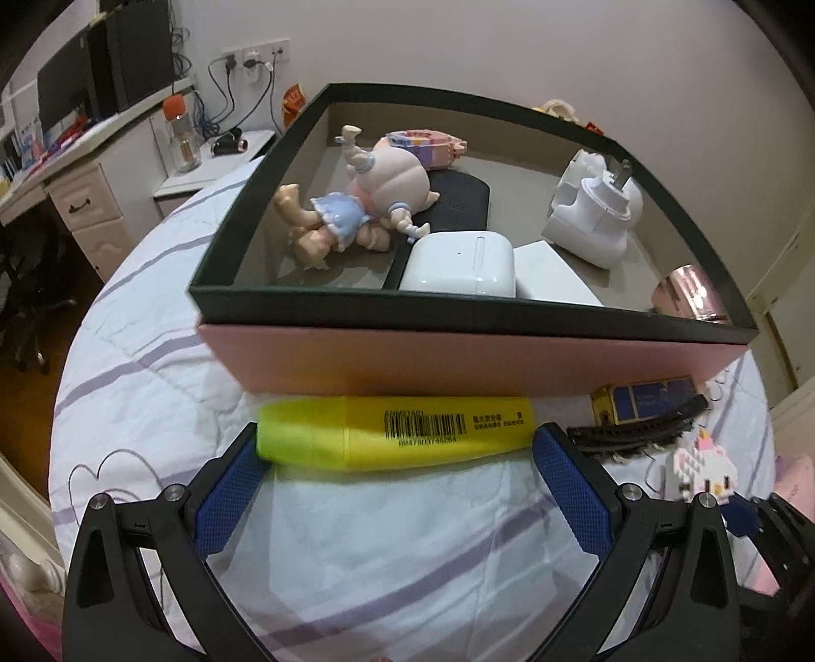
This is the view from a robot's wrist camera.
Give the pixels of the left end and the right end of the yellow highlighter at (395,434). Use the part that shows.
(256,431) and (534,422)
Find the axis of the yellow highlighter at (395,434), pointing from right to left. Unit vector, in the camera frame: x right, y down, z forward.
x=-0.98, y=-0.03, z=-0.21
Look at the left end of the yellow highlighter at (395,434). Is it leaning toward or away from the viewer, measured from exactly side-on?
Toward the viewer.
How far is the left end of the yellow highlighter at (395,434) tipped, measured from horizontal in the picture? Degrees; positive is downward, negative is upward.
2
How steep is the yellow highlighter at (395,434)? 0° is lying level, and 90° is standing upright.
4 degrees.
